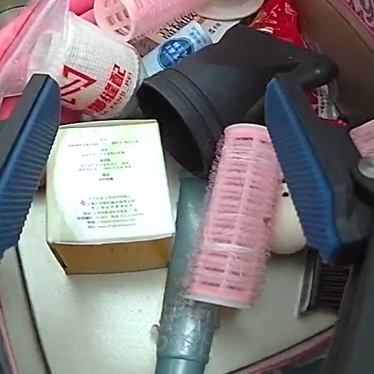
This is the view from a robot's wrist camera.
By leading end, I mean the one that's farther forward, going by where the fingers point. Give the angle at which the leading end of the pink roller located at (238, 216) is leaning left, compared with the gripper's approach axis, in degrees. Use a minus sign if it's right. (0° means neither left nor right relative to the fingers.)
-15
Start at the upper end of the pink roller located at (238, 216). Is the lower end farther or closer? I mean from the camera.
Closer.
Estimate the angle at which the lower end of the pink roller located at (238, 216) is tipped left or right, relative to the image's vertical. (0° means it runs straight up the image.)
10 degrees left.
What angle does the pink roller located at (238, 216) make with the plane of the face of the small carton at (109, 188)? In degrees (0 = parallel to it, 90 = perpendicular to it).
10 degrees.
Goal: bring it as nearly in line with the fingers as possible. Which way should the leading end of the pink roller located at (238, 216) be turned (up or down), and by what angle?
Turn it 32 degrees down.
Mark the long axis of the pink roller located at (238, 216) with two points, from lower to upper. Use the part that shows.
(220, 305) and (253, 124)
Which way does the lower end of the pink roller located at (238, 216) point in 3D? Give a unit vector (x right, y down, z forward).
x=-0.20, y=0.95, z=-0.26
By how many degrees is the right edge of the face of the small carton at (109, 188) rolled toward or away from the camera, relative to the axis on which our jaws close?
1 degree away.
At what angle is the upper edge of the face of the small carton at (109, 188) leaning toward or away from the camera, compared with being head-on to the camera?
24 degrees away.
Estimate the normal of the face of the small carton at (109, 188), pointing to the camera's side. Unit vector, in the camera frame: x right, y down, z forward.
x=0.07, y=-0.42, z=-0.91
